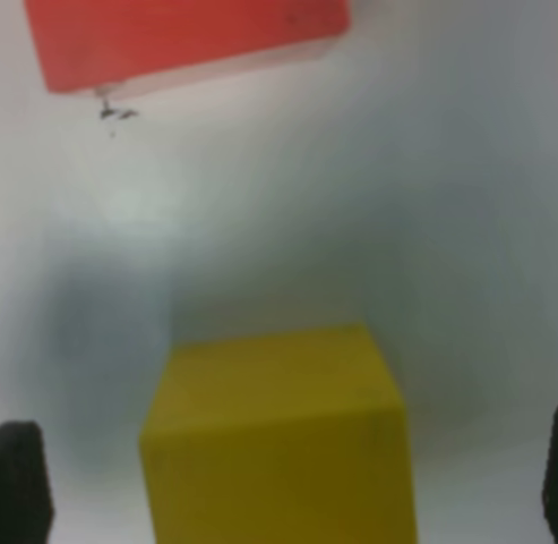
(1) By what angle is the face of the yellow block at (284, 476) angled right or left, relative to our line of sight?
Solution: Right by 2 degrees.
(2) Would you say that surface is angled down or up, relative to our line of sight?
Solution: Down.
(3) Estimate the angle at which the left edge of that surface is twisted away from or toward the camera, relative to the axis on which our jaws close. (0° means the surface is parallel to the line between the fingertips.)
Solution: Away from the camera by 1 degree.
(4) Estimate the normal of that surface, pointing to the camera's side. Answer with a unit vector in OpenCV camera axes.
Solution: x=0.02, y=0.18, z=-0.98
